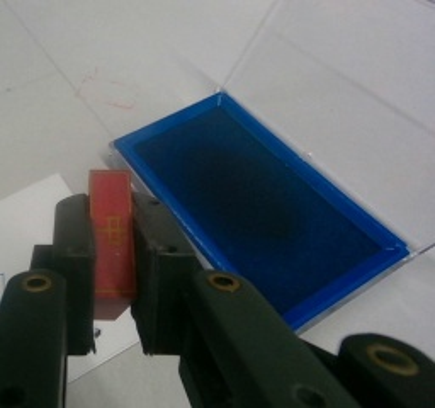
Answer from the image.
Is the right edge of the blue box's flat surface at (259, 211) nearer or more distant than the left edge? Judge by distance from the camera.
More distant.
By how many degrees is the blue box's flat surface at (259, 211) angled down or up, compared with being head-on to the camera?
33 degrees up.
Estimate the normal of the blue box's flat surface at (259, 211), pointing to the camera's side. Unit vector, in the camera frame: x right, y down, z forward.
(0.24, -0.54, -0.81)
